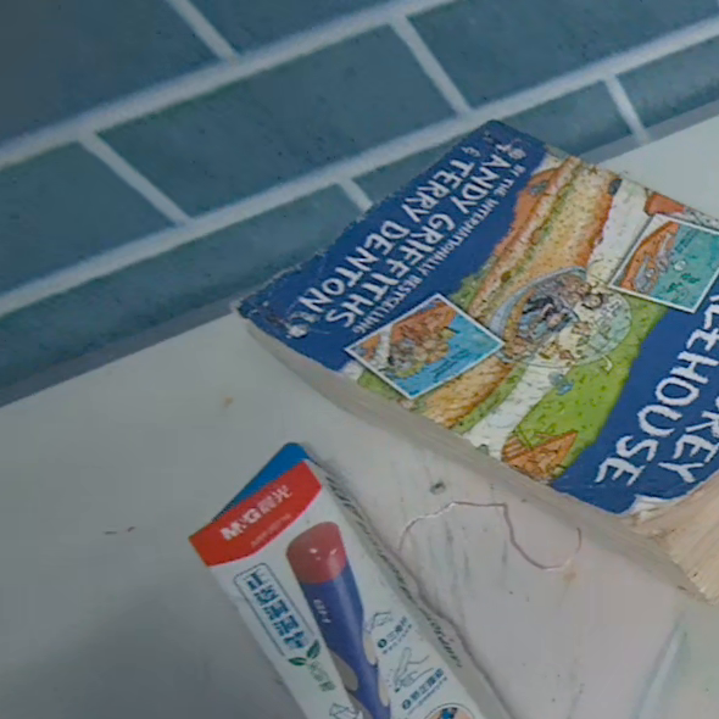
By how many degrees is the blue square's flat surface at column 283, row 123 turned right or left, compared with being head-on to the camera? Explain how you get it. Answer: Normal (right, down, forward): [0.06, 0.65, -0.75]
Result: right by 1°
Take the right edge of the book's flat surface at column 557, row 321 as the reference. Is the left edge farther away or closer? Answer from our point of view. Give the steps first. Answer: Normal (right, down, forward): [-0.54, -0.65, -0.53]
Result: farther away
